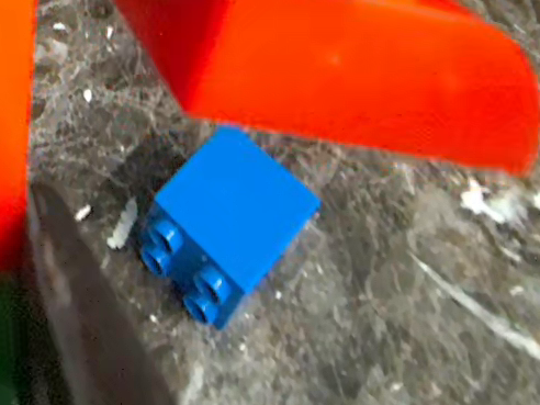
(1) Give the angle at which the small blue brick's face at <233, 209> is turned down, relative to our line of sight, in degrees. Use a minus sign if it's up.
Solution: -25
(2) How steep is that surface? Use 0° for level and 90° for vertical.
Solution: 0°
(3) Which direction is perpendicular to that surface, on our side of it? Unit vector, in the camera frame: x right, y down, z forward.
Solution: (0.28, -0.42, -0.86)
